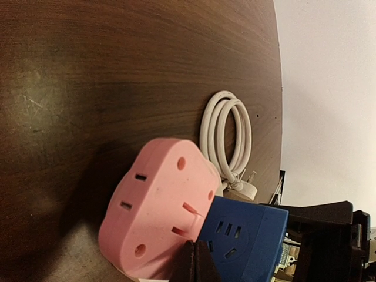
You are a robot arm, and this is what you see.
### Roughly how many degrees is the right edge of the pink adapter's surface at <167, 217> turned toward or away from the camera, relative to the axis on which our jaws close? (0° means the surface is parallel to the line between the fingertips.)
Away from the camera by 55°

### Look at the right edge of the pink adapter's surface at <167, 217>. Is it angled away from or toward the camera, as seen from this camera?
Away from the camera

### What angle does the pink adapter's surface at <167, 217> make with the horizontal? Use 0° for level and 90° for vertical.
2°

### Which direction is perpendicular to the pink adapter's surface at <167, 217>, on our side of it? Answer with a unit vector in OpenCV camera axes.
x=0.80, y=0.06, z=-0.60

